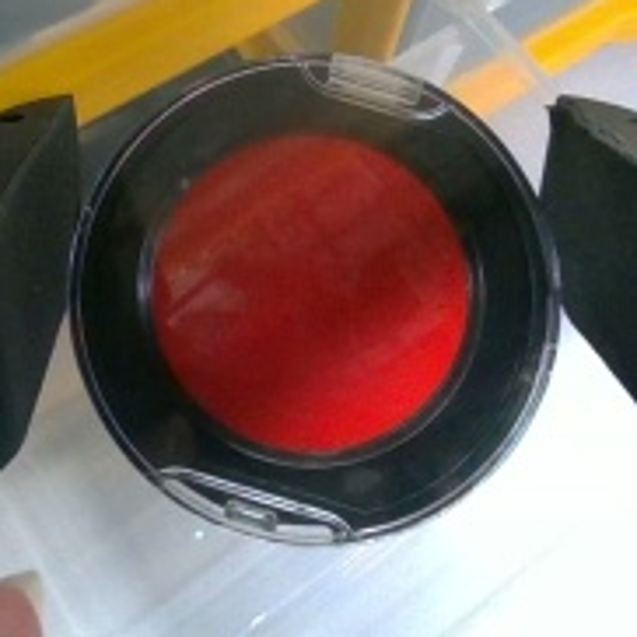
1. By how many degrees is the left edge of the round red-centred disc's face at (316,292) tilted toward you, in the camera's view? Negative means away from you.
5
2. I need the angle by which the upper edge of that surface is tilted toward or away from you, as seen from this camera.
4° away
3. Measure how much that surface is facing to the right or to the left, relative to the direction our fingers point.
1° right
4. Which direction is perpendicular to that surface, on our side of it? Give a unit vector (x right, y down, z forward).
[0.09, -0.03, -1.00]
